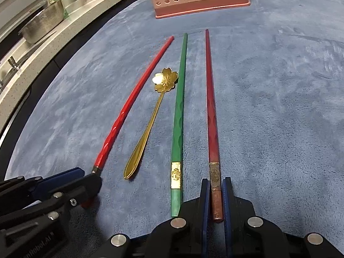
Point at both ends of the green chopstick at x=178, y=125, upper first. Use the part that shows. x=186, y=33 and x=176, y=217
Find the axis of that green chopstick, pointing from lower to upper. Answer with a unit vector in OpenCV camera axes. (0.06, -0.80, 0.60)
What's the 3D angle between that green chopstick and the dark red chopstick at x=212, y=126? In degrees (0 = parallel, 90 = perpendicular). 1°.
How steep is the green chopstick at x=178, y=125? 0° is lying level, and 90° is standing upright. 1°.
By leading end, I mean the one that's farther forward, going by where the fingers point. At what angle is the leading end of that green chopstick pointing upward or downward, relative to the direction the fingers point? Upward by 41°.
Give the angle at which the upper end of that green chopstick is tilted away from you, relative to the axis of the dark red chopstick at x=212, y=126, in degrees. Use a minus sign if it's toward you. 0
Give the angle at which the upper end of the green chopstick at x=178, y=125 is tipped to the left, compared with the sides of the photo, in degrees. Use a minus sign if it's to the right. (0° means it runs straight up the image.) -3
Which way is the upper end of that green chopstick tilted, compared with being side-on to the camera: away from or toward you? Away from me.
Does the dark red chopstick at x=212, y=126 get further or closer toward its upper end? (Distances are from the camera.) Further.
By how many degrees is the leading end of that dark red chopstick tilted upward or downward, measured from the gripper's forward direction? Upward by 41°.
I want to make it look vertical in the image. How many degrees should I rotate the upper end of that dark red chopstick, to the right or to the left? Turn it to the right by 3°.
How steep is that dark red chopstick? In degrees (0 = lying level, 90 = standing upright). 1°.
